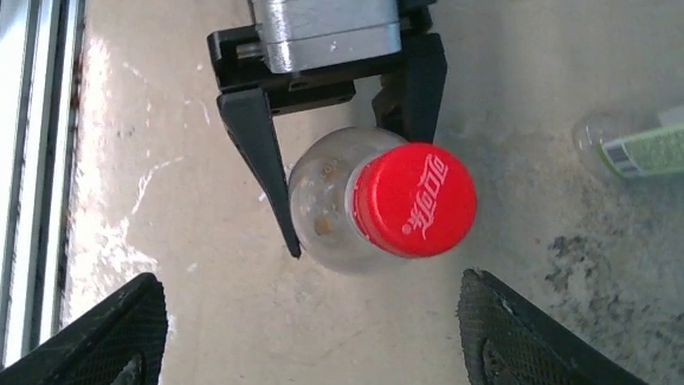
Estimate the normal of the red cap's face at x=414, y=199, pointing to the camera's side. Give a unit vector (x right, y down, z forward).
x=0.29, y=0.02, z=-0.96
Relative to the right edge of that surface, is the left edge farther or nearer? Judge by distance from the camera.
nearer
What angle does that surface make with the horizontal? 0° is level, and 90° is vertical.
9°
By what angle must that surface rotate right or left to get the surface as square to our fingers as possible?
turn it left by 16°
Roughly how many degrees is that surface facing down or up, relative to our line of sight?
down by 2°
